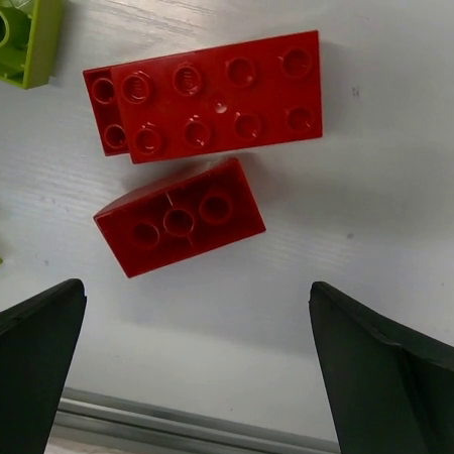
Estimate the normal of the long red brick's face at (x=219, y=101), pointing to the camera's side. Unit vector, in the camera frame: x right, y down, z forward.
(-0.02, 0.38, -0.92)
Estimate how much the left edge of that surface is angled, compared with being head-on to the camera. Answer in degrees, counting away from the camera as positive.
2
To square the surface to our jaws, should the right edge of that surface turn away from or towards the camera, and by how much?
turn it 3° away from the camera
